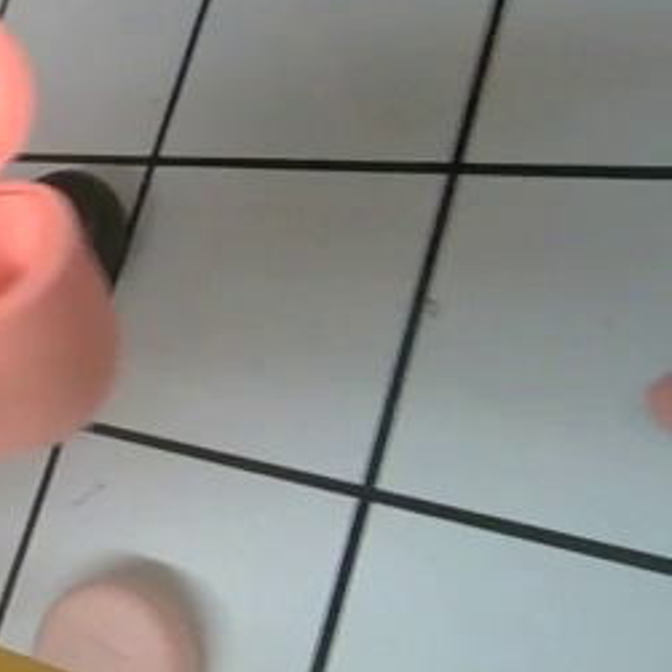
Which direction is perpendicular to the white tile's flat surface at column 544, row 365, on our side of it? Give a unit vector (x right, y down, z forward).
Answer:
[-0.31, -0.36, -0.88]
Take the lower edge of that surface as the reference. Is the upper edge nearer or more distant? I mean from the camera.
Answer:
More distant.
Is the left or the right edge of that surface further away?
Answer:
The left edge.
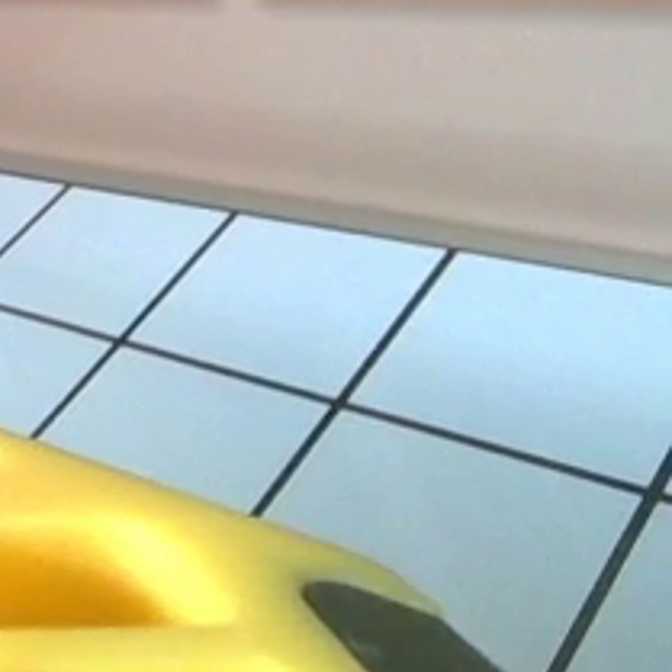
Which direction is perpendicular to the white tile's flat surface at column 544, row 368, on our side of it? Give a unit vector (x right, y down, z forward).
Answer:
[-0.20, -0.75, -0.63]
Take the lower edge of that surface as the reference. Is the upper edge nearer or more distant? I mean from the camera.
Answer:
More distant.
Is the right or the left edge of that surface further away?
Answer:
The left edge.
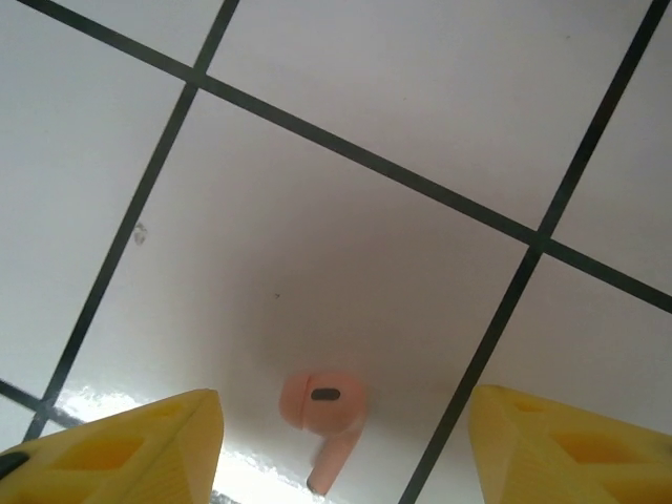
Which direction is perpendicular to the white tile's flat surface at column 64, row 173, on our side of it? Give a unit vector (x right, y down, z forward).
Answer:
[-0.05, 0.01, -1.00]
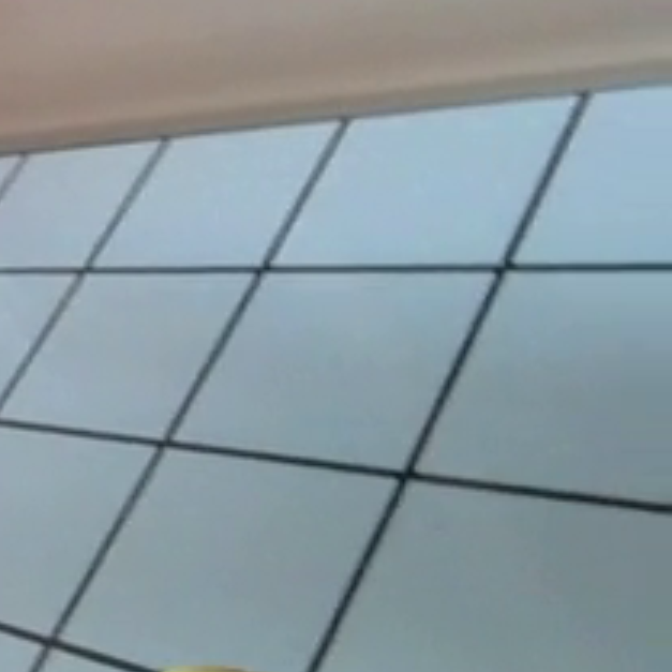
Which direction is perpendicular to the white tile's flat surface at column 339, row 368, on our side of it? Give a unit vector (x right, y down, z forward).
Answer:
[-0.37, -0.66, -0.65]
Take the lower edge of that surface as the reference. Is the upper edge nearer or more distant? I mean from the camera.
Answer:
More distant.
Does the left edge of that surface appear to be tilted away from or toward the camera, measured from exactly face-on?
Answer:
Away from the camera.
